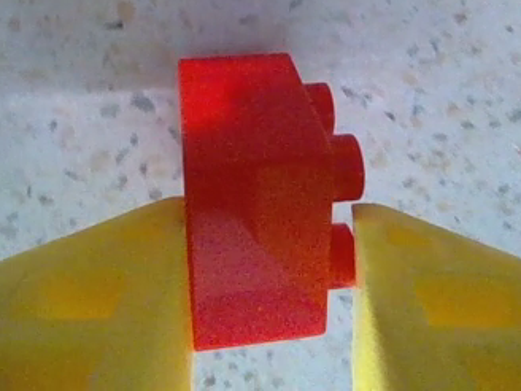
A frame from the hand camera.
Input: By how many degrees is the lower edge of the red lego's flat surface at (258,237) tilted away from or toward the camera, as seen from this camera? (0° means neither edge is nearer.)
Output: Away by 39°
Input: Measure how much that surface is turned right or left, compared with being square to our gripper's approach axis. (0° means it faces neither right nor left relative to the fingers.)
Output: Right by 9°
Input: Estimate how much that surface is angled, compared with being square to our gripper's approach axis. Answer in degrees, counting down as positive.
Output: -8
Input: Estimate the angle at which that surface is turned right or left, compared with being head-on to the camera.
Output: Right by 10°
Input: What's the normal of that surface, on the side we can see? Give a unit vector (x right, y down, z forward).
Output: x=0.14, y=0.58, z=-0.80
